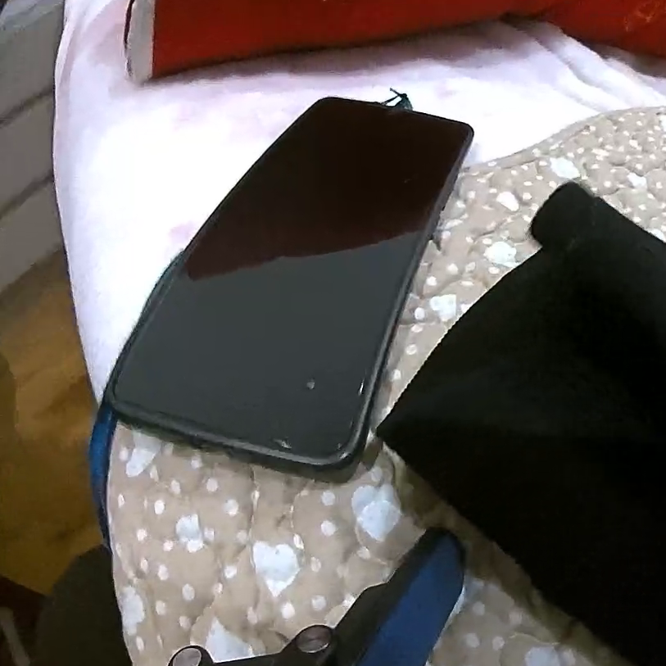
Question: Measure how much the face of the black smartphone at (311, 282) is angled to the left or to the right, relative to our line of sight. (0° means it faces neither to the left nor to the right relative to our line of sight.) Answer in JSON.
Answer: {"direction": "left", "degrees": 6}

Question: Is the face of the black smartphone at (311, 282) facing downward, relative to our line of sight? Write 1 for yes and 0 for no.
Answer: 0

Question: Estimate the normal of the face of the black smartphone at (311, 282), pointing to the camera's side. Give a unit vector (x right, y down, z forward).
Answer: x=-0.06, y=-0.62, z=-0.78

